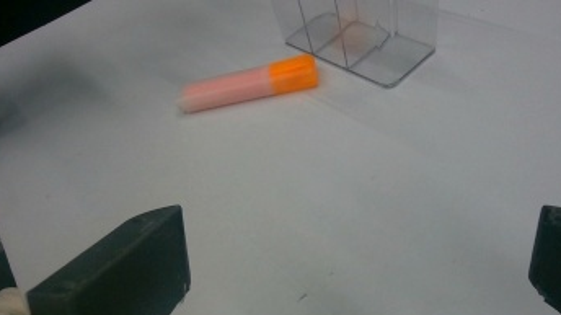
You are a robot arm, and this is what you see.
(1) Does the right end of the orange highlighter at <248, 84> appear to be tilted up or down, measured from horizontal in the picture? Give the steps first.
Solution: Ends: right <316, 69>; left <177, 101>
Result: up
